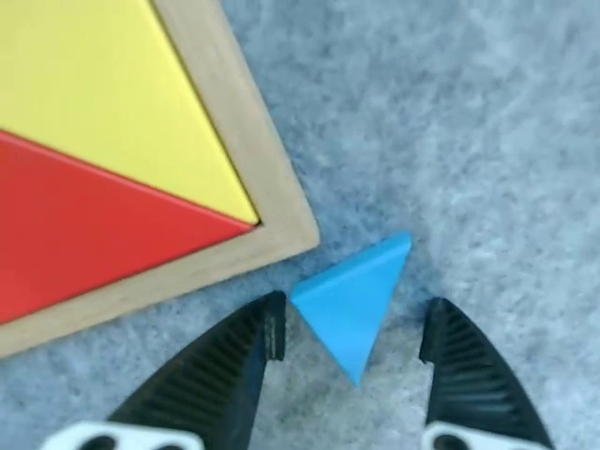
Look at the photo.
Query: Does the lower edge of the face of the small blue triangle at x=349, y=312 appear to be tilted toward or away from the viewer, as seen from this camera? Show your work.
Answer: Normal (right, down, forward): (0.02, 0.39, -0.92)
Result: away from the viewer
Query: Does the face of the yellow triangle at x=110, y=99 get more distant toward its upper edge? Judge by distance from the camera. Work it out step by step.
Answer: Normal (right, down, forward): (-0.04, 0.41, -0.91)
Result: no
